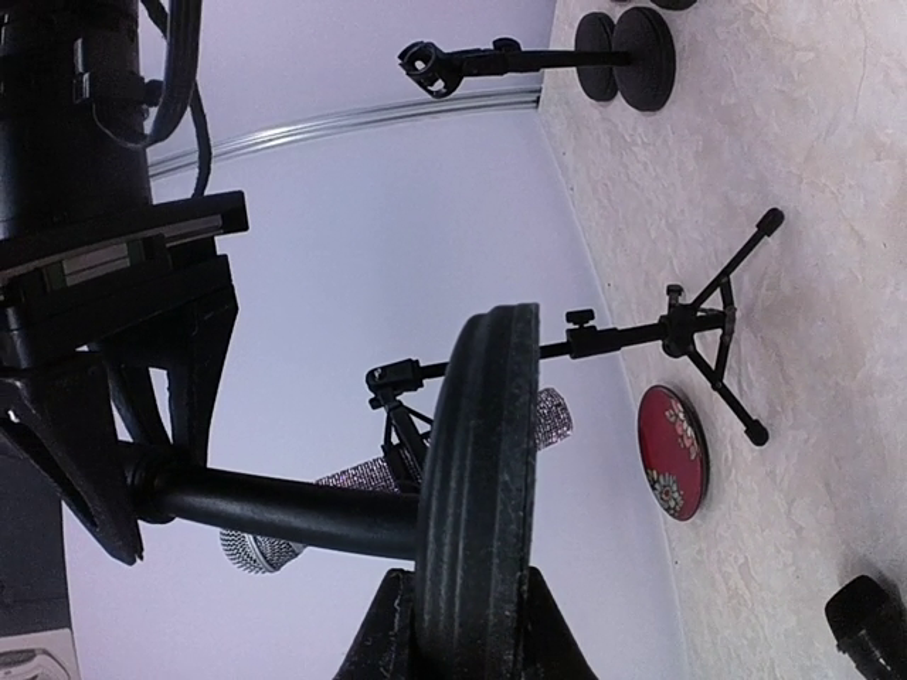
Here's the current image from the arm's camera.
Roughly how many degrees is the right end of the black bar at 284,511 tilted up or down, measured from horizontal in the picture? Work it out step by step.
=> Ends: right 417,530; left 152,483
Result: Down by 10 degrees.
